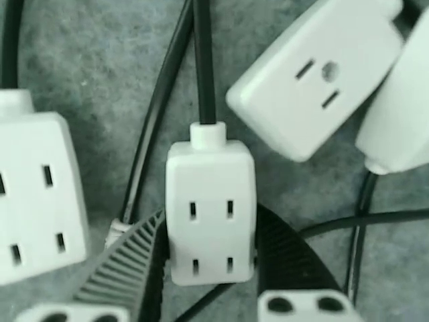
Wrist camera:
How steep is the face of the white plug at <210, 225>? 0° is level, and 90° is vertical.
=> 4 degrees
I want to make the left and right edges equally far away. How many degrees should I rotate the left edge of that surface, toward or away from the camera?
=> turn it away from the camera by 1 degree
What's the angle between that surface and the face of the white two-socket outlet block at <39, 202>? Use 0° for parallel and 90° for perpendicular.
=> 22 degrees
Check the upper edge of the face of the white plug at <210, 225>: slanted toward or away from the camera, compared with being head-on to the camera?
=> toward
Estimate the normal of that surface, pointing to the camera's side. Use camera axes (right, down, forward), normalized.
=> [0.03, 0.30, -0.95]
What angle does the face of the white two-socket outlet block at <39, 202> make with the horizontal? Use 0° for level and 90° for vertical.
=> 19 degrees
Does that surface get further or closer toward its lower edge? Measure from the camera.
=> further
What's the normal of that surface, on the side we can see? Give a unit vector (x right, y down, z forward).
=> [0.38, 0.16, -0.91]
